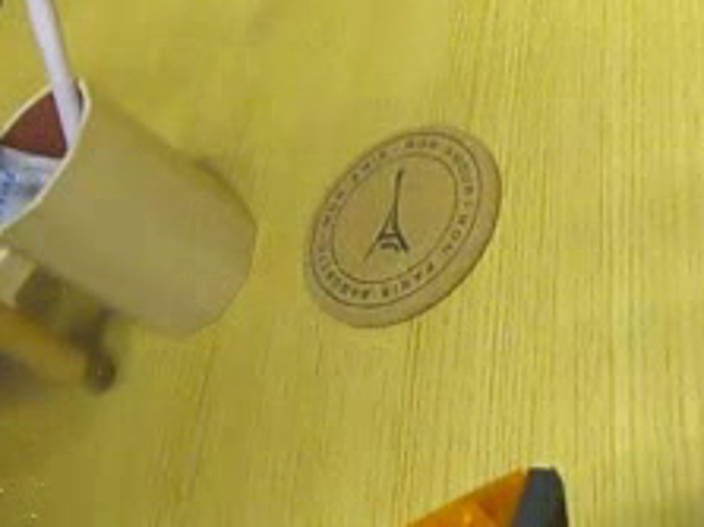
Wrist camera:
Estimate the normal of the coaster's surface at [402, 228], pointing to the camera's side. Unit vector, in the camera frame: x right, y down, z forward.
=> [-0.64, -0.43, -0.63]
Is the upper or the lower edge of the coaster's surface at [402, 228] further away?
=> Upper
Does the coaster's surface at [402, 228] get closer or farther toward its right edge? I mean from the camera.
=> Closer
